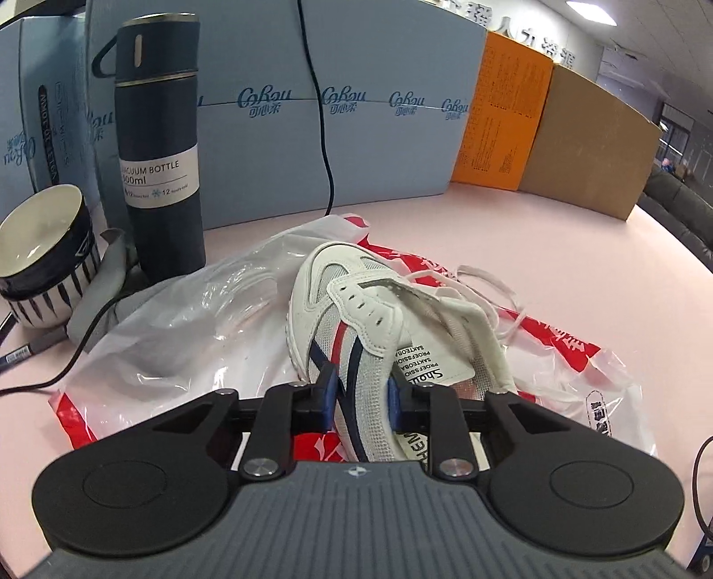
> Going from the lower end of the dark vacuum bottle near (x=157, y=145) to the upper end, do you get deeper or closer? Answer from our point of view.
Closer.
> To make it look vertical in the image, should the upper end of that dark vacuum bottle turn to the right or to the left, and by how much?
Turn it 3° right.
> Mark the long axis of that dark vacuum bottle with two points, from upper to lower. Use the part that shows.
(x=162, y=12) and (x=175, y=279)
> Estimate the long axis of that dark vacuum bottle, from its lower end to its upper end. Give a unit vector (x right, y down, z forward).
(0.16, -0.77, -0.62)
